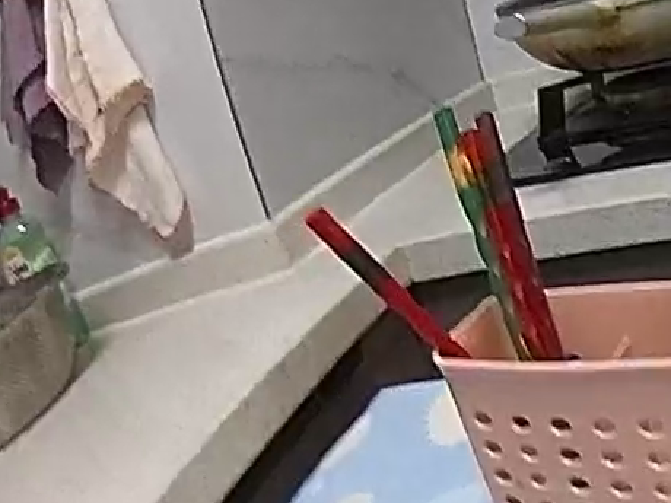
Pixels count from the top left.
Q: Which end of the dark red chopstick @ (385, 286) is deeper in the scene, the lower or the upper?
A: Lower
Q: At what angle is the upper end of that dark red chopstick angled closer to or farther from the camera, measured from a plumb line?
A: 0 degrees
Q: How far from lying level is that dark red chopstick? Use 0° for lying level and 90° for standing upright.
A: 67 degrees
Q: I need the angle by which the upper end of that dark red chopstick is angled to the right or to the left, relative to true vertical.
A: 23 degrees left
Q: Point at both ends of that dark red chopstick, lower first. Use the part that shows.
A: (460, 362) and (311, 210)
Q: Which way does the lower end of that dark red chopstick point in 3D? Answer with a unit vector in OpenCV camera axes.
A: [0.70, 0.68, 0.22]
